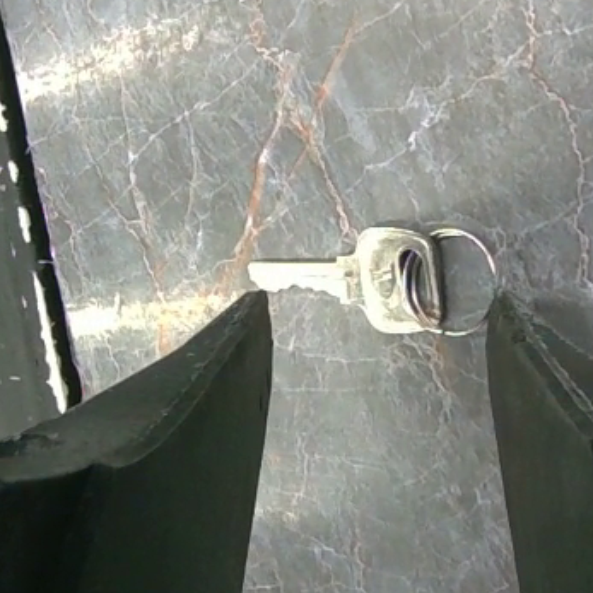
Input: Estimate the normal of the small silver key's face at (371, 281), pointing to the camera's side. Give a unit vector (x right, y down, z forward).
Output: x=-0.57, y=0.27, z=-0.77
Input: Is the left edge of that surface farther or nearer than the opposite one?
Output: Farther
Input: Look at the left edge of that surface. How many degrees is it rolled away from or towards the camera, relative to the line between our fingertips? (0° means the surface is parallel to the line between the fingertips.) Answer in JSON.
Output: {"direction": "away", "degrees": 28}
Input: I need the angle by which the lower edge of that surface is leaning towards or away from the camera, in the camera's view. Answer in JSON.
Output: {"direction": "away", "degrees": 17}
